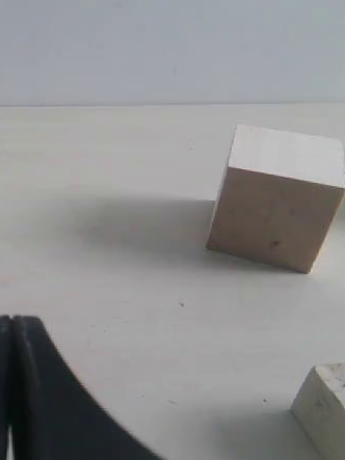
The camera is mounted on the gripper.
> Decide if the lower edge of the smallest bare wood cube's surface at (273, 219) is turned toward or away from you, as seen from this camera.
away from me
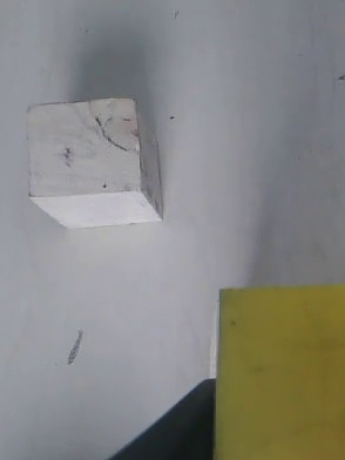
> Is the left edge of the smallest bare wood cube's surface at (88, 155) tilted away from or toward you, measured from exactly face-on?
away from me
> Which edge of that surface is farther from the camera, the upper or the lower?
the upper edge
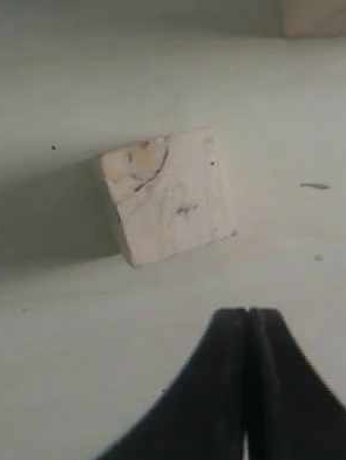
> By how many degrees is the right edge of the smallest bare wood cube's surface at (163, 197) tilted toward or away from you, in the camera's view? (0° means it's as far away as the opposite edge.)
away from me by 12°
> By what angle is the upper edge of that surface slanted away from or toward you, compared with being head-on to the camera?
toward me by 1°
